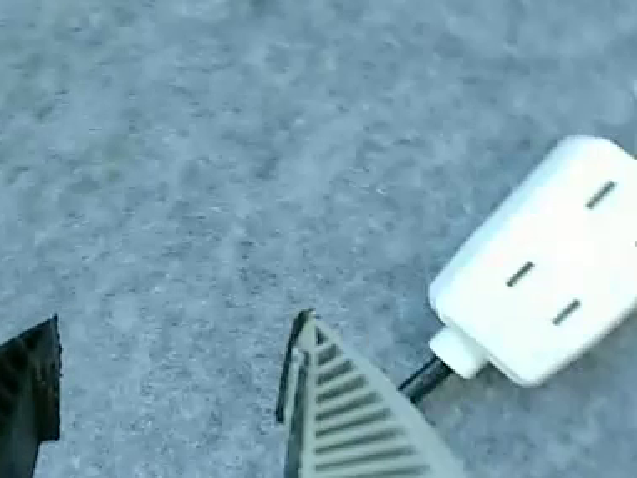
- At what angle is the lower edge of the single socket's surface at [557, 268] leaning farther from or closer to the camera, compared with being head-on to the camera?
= farther from the camera by 12 deg
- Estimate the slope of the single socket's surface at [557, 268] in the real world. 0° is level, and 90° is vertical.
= 8 deg
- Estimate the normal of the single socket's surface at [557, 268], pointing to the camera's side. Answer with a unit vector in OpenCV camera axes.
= [-0.08, 0.16, -0.98]
